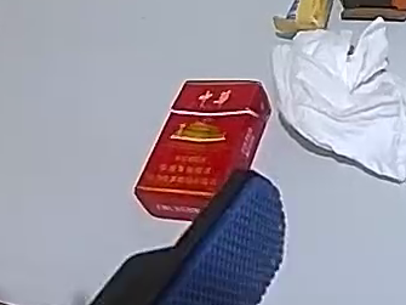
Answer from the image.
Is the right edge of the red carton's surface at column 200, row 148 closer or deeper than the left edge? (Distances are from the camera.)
Closer.

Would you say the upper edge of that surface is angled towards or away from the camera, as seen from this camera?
Away from the camera.

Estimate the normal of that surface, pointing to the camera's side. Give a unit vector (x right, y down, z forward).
x=-0.39, y=-0.63, z=-0.67

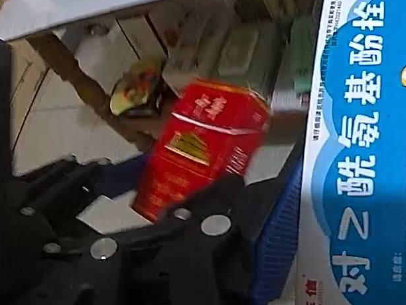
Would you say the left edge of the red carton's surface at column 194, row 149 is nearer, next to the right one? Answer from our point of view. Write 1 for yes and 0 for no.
0

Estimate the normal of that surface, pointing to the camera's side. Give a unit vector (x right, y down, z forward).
x=-0.60, y=-0.38, z=-0.70

